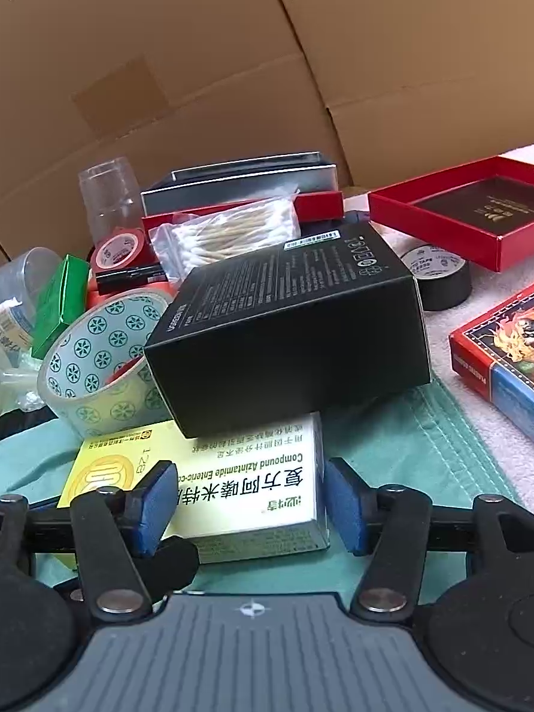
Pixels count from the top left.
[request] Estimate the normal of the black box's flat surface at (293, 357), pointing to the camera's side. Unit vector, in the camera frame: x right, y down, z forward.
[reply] [-0.02, 0.44, -0.90]
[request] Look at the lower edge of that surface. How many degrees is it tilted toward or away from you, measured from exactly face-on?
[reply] 26° away
